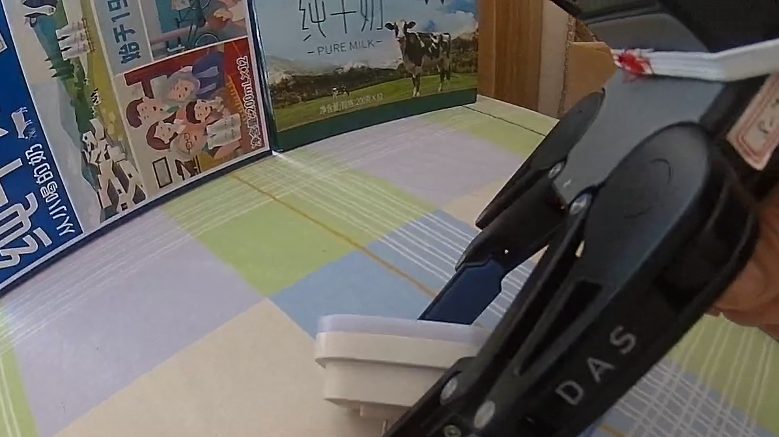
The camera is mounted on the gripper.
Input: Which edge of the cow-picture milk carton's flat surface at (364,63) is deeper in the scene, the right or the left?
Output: right
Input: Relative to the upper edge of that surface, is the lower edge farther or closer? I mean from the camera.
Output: farther
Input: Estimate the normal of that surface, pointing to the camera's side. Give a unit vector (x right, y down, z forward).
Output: [0.64, 0.37, -0.68]
